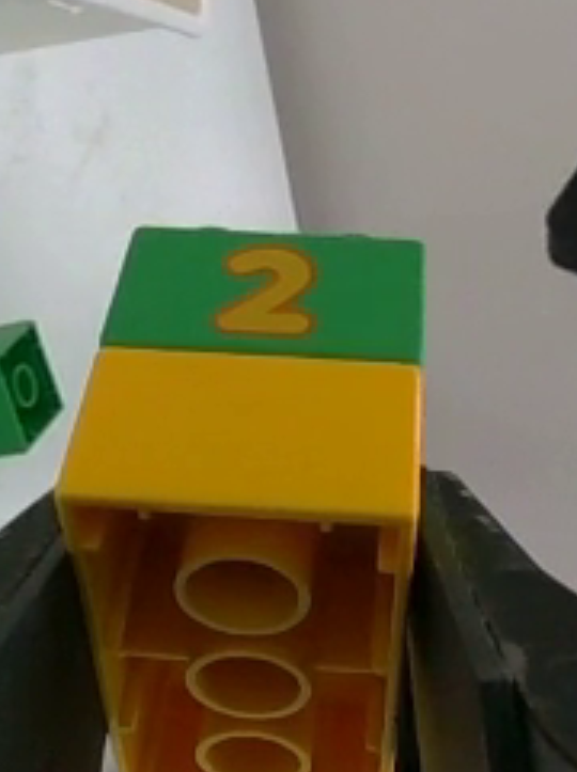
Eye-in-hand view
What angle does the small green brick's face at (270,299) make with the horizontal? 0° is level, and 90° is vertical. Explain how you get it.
Normal (right, down, forward): x=0.01, y=-0.74, z=-0.68
Up: x=0.95, y=-0.16, z=-0.29
Result: 72 degrees
